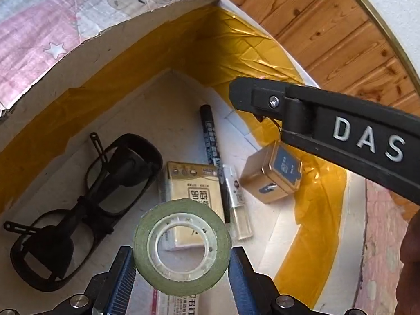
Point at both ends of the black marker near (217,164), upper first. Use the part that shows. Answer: (202,105) and (230,223)
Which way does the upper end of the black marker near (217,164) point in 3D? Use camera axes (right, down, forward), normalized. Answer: [-0.22, -0.92, 0.32]
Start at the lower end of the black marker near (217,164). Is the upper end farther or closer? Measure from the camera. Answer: farther
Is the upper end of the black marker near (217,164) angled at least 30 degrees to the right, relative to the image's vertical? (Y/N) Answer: N
